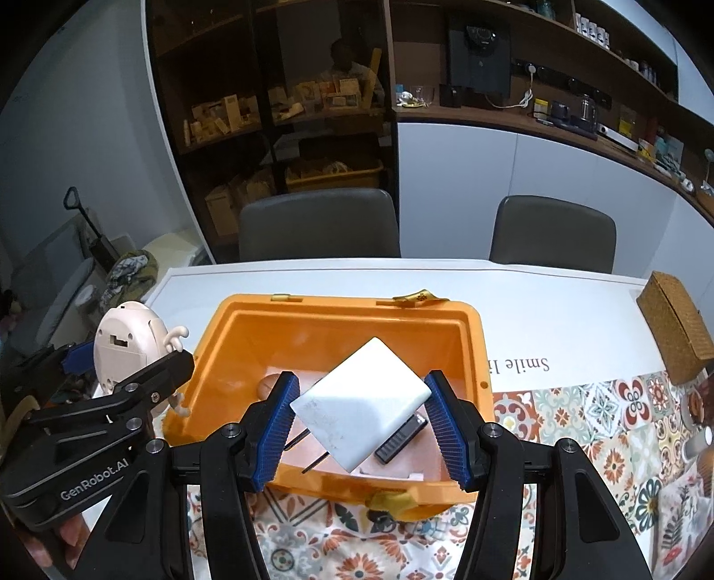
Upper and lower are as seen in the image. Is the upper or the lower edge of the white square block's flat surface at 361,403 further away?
The upper edge

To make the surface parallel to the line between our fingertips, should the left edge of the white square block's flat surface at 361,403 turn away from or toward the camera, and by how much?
0 degrees

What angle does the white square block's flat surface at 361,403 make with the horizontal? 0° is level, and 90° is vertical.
15 degrees

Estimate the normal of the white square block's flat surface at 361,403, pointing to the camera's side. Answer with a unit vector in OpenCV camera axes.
(-0.01, -0.53, -0.85)

